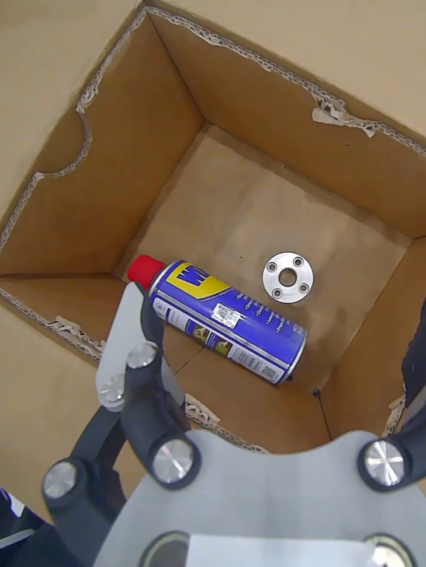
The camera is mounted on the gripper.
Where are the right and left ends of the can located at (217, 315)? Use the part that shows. (297, 362) and (131, 264)
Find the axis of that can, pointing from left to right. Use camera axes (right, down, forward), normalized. x=0.83, y=0.52, z=-0.20
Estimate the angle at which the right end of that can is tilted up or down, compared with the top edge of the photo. 31° down
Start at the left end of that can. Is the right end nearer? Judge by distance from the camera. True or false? True
